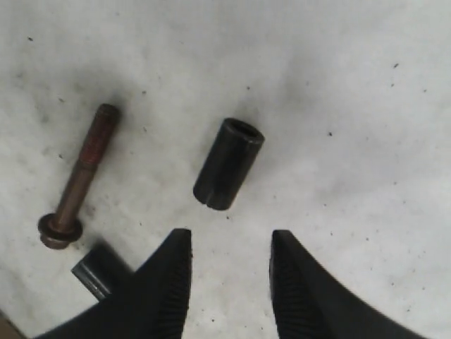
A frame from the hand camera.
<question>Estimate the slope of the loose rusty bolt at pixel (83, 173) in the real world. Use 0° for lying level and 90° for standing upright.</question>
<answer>3 degrees</answer>
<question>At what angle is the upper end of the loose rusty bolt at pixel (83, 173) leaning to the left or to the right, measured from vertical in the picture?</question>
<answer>To the right by 23 degrees</answer>
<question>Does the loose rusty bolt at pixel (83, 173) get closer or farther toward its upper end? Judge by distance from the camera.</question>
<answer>Closer</answer>
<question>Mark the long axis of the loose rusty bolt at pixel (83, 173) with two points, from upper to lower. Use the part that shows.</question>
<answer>(112, 104) and (51, 248)</answer>
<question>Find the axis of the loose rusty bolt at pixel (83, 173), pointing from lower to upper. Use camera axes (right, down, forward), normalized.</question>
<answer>x=0.46, y=-0.82, z=-0.34</answer>
